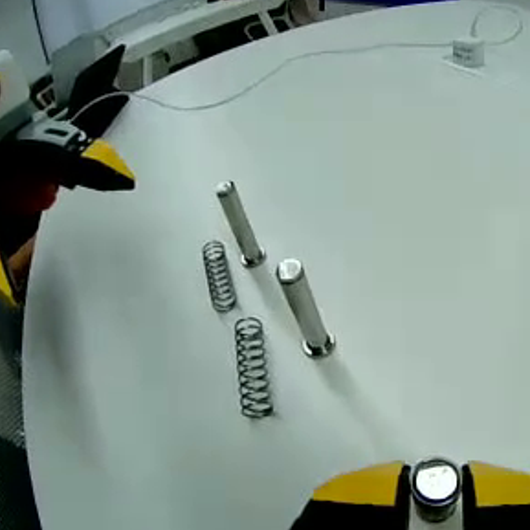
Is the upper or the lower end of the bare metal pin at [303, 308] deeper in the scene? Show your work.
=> Ends: lower [323, 356]; upper [285, 259]
Axis, upper to lower (right, down, forward): [0.30, 0.67, 0.68]
Result: the lower end
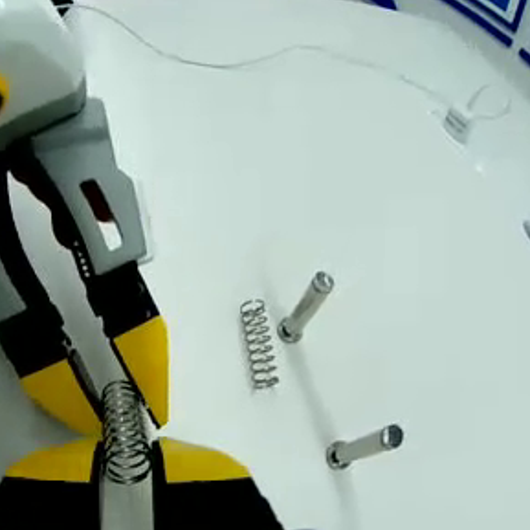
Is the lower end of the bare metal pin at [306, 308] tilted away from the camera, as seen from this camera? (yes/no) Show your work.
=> Ends: lower [283, 339]; upper [328, 276]
Axis, upper to lower (right, down, forward): [-0.25, 0.56, 0.79]
Result: yes
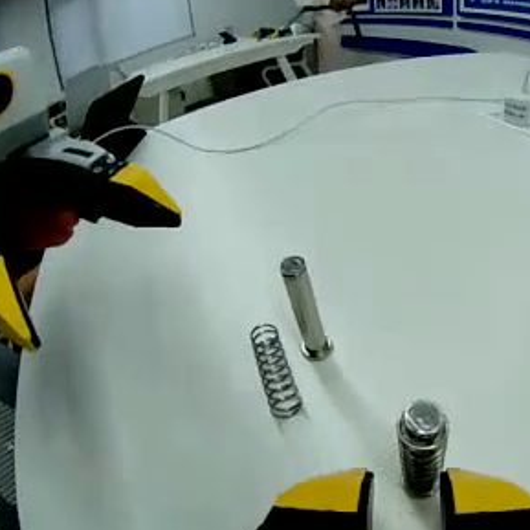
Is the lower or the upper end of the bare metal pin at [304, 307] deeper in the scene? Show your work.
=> Ends: lower [320, 359]; upper [289, 256]
Axis, upper to lower (right, down, forward): [0.26, 0.77, 0.59]
Result: the lower end
